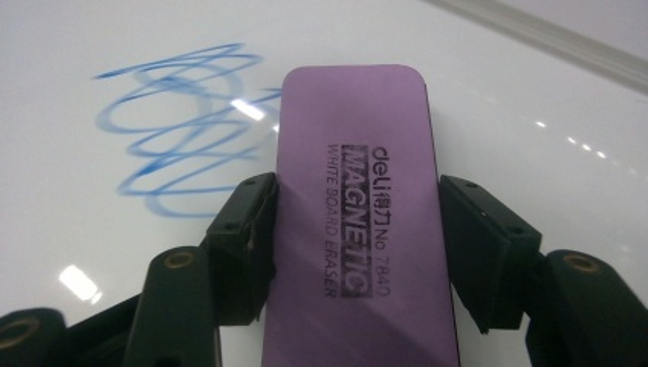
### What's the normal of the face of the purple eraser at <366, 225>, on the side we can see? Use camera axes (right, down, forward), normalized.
[-0.04, -0.33, -0.94]

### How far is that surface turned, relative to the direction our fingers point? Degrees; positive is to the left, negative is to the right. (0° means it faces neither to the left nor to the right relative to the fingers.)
4

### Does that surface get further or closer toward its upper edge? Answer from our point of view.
further

